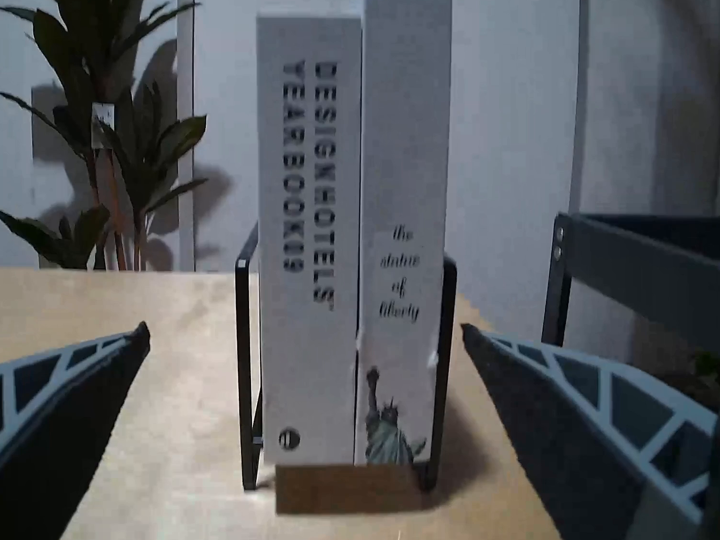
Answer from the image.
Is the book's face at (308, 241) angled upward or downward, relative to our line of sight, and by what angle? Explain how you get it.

Normal (right, down, forward): (0.15, 0.28, -0.95)
Result: downward by 13°

